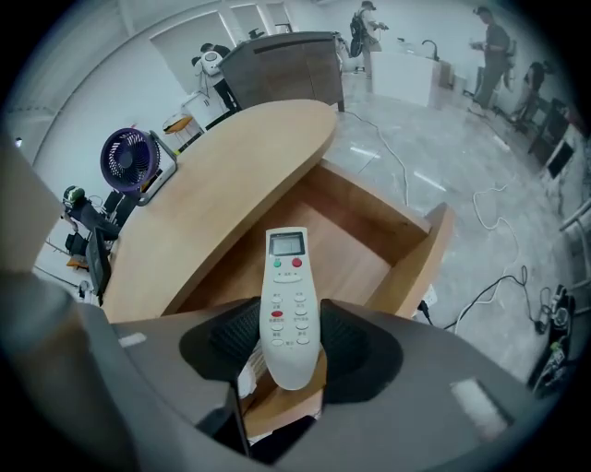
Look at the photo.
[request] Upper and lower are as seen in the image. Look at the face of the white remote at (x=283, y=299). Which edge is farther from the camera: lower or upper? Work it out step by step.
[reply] Normal (right, down, forward): x=-0.03, y=-0.57, z=-0.82
Result: The upper edge.
